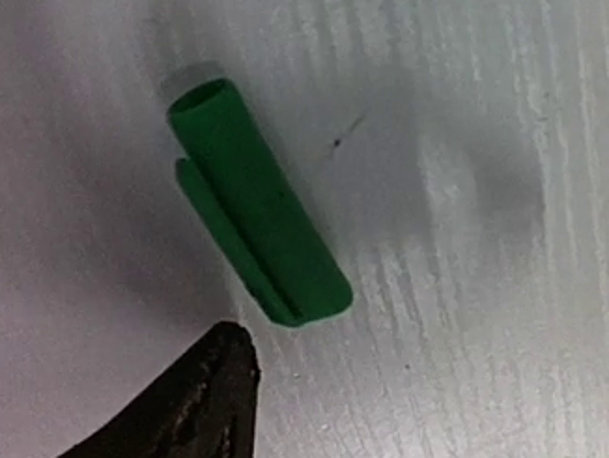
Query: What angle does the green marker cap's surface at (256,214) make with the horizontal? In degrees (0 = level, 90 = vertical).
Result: 2°
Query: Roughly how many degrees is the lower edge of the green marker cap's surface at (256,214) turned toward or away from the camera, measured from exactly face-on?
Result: away from the camera by 25°
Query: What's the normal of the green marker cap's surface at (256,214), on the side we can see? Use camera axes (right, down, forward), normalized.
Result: x=0.21, y=0.44, z=-0.87
